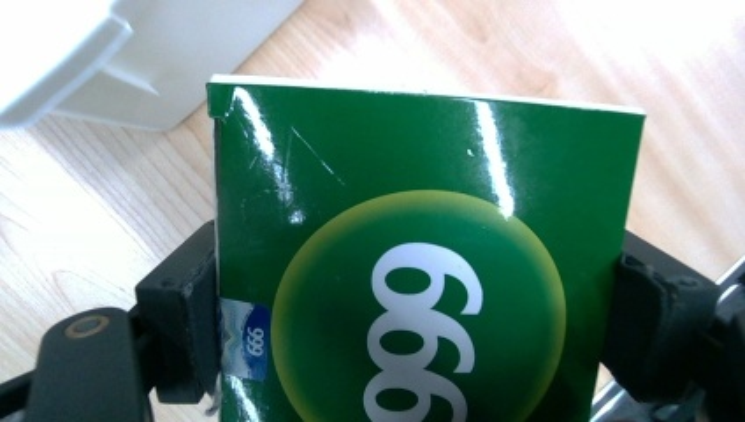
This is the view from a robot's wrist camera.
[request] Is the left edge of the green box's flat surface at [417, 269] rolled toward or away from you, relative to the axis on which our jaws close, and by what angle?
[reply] toward by 1 deg
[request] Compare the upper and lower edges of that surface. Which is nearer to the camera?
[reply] upper
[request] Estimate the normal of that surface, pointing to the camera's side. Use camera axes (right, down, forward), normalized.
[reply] x=0.02, y=0.18, z=-0.98
